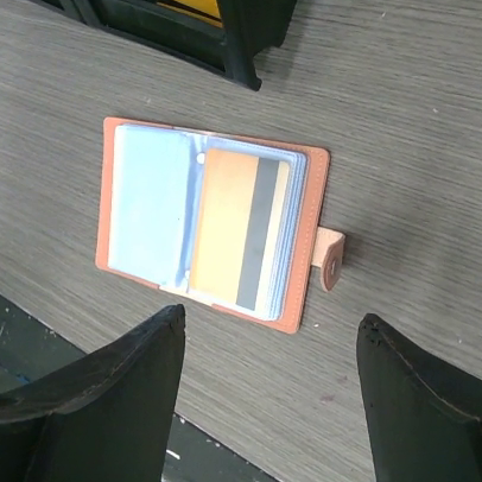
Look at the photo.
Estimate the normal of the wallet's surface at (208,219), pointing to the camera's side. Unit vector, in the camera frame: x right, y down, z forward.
[-0.52, 0.09, -0.85]
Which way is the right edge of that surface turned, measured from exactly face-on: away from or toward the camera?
toward the camera
